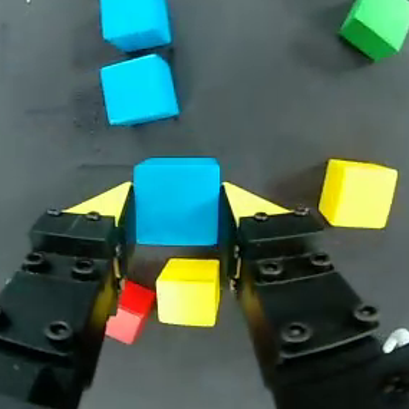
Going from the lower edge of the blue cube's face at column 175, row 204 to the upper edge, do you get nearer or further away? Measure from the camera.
Nearer.
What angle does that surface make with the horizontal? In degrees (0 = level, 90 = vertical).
6 deg.
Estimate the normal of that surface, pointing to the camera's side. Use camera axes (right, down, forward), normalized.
x=-0.04, y=0.19, z=-0.98
